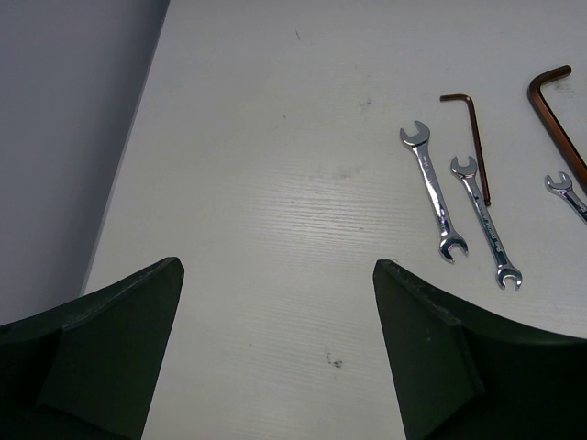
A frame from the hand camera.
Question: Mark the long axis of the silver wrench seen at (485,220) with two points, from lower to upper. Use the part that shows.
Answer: (513,290) and (459,155)

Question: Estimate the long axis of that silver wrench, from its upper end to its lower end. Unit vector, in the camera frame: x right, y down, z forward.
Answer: x=0.21, y=0.92, z=-0.32

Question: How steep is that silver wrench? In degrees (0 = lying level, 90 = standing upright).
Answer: 0 degrees.

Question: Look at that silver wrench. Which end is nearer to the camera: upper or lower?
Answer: Lower.

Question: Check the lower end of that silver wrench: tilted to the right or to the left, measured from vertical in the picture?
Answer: Right.

